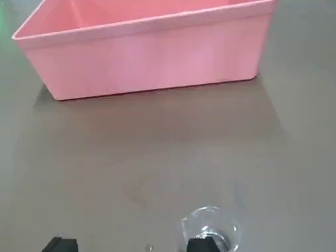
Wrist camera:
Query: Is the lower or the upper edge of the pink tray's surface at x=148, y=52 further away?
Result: The lower edge
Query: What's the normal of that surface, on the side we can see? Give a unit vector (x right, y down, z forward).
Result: [0.02, 0.74, -0.68]
